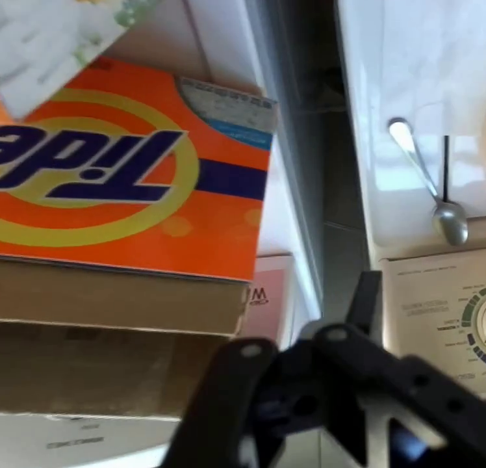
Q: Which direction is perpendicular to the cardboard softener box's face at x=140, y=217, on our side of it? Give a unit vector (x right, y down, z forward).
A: x=0.07, y=-0.65, z=-0.76
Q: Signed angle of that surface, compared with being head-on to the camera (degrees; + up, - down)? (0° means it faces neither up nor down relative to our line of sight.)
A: 42
